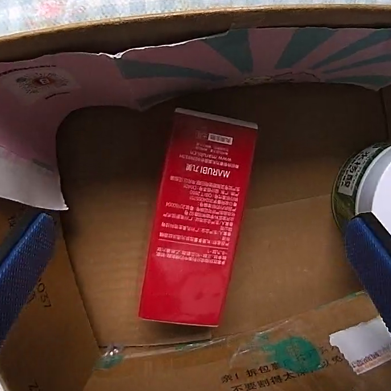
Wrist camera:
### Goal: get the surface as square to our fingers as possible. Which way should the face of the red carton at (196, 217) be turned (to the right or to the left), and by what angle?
turn it to the left by 8°

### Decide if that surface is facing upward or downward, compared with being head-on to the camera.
downward

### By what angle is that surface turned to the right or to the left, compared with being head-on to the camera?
to the right by 8°

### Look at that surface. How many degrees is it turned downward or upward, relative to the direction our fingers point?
upward by 23°

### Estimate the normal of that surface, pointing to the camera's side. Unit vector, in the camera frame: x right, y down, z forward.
(0.13, 0.09, -0.99)

